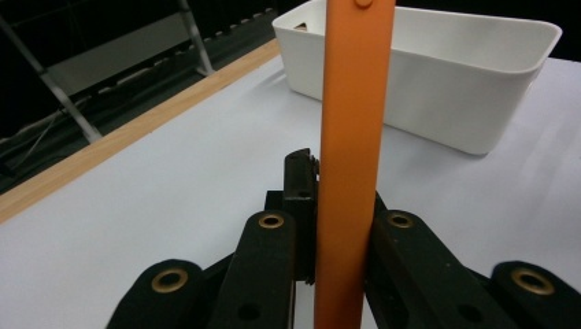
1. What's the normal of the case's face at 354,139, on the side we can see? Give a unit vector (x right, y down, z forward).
[-0.05, 0.28, -0.96]
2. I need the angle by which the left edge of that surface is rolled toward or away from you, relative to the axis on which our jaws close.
away by 3 degrees
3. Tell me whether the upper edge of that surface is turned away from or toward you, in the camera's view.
toward
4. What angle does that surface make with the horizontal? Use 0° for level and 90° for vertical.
61 degrees
